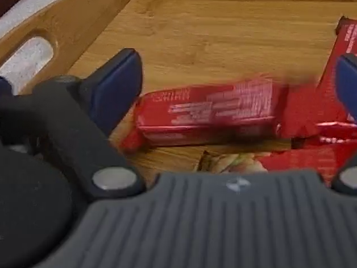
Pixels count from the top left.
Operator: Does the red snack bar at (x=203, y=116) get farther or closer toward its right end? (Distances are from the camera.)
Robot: Closer
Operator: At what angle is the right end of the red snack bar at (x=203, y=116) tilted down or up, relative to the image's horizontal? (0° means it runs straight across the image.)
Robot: 8° up
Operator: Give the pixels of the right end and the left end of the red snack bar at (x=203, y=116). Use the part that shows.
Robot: (x=288, y=102) and (x=117, y=125)
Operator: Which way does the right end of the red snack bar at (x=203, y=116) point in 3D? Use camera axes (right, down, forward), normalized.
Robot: x=0.92, y=-0.11, z=-0.37
